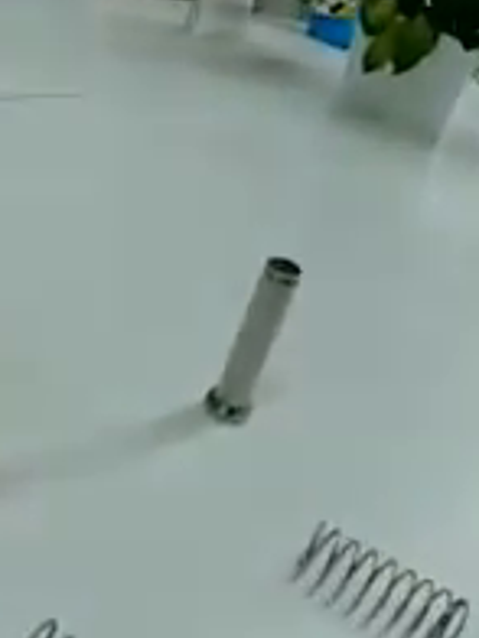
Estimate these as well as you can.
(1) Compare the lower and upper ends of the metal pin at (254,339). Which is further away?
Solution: The lower end
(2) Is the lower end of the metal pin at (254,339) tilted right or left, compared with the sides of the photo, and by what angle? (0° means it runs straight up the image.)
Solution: 22 degrees left
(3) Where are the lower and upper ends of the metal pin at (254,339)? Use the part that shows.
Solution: (221,420) and (287,258)
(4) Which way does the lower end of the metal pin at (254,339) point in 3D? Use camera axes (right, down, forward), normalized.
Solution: (-0.31, 0.81, 0.51)
